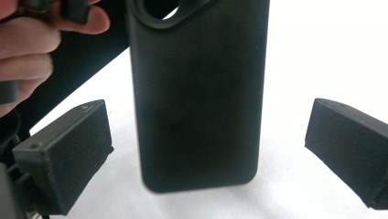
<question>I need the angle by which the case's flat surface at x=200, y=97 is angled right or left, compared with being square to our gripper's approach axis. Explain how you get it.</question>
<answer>Normal (right, down, forward): [0.07, 0.23, -0.97]
Fingers: [-0.01, -0.31, 0.95]
Result: 4 degrees right</answer>
